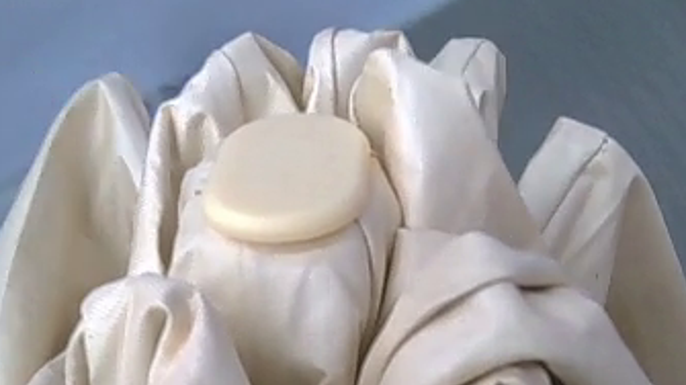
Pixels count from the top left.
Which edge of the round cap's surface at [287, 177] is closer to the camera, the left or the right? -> Right.
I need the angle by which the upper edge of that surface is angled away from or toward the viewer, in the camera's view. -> Away by 54°.
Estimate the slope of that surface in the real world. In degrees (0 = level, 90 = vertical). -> 21°.
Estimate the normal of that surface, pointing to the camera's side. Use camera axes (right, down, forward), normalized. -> [-0.09, -0.79, -0.60]
